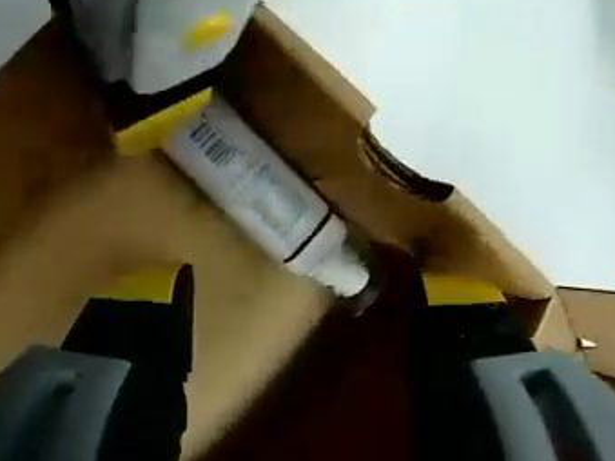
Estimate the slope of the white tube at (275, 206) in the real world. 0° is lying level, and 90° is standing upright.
4°
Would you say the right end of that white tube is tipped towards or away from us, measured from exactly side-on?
away from us
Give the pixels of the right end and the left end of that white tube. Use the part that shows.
(363, 289) and (190, 118)
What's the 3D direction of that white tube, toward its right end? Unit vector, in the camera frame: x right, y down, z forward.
x=0.65, y=0.64, z=0.40
